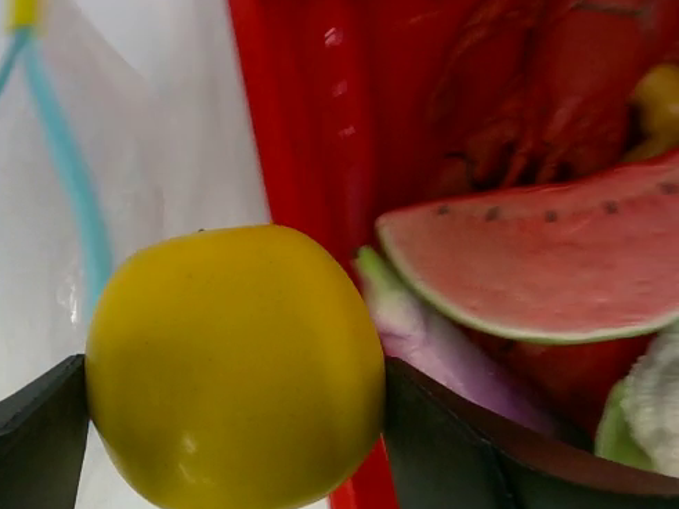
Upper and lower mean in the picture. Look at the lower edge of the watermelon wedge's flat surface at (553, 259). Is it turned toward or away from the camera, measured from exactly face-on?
toward
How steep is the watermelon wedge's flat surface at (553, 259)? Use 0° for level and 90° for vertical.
24°
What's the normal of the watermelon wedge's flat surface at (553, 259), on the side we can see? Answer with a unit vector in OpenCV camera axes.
[-0.16, -0.34, -0.93]
